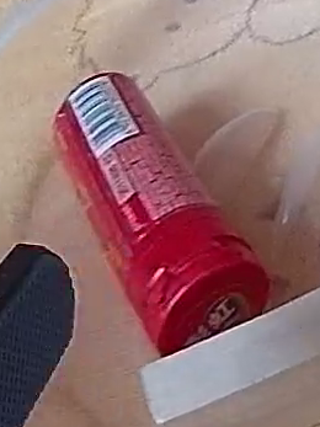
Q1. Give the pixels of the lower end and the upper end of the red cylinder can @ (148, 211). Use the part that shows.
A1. (223, 337) and (80, 81)

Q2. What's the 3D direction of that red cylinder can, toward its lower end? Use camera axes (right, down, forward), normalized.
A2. x=0.36, y=0.64, z=-0.68

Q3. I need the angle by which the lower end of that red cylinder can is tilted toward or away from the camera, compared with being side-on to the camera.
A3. 45° toward.

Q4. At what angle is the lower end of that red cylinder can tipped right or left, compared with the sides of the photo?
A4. 29° right.

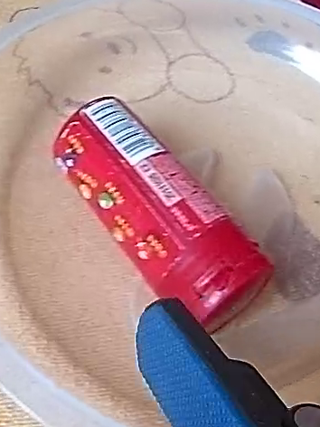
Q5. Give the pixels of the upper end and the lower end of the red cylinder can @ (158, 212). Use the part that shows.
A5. (72, 115) and (238, 312)

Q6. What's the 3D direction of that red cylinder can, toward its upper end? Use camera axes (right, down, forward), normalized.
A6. x=-0.59, y=-0.67, z=0.45

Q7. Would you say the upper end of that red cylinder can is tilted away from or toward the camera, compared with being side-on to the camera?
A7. Away.

